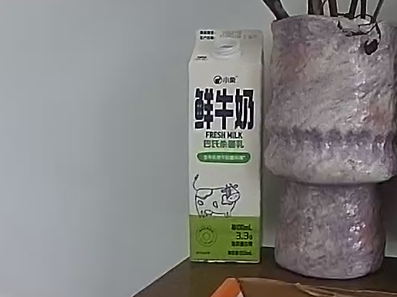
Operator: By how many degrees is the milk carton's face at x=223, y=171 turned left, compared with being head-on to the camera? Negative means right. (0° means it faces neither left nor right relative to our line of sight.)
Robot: 7
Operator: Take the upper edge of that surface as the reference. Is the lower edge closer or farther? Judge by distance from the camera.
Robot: Farther
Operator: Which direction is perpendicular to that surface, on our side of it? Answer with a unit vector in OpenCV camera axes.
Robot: [-0.17, 0.10, -0.98]
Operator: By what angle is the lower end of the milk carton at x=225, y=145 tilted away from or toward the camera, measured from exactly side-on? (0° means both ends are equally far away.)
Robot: 5° away
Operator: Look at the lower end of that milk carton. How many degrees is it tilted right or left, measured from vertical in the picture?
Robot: 0°
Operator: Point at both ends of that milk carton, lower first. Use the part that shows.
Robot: x=226, y=261 and x=227, y=29
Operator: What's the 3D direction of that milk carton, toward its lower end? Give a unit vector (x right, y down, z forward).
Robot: [0.00, 1.00, 0.09]
